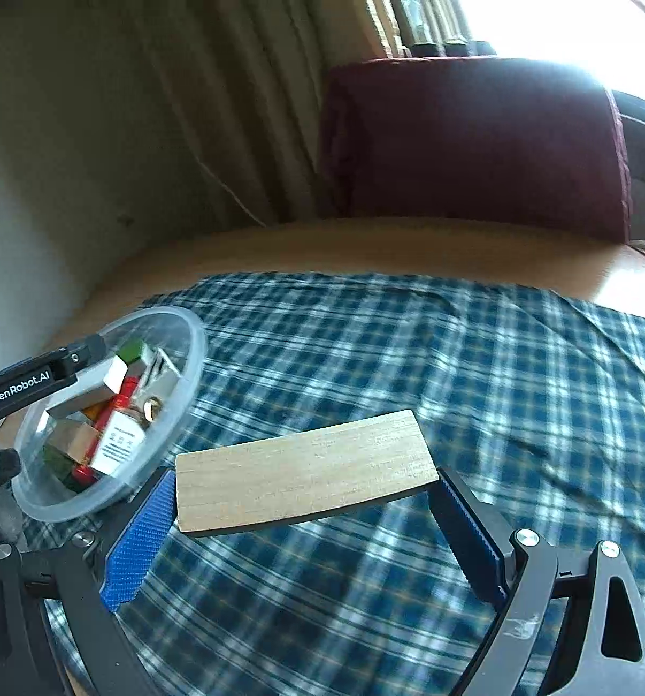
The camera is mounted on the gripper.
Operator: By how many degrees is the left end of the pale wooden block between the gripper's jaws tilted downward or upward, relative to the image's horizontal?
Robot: 12° down.
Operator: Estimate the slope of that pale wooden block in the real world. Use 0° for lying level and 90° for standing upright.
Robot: 14°.
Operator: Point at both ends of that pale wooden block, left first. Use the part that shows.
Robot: [173, 499] and [430, 445]
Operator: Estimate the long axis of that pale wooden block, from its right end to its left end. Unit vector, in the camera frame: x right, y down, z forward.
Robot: [-0.97, 0.19, -0.15]
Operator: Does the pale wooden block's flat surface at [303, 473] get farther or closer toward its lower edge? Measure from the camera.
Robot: Closer.
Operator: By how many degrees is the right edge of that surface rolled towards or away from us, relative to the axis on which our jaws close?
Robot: 4° towards.
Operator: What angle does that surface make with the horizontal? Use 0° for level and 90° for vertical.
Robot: 17°.
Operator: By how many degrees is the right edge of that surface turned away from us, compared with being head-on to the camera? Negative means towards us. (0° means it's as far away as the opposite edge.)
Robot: -4
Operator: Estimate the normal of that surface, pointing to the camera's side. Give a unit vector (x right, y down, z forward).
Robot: [-0.02, -0.67, -0.74]
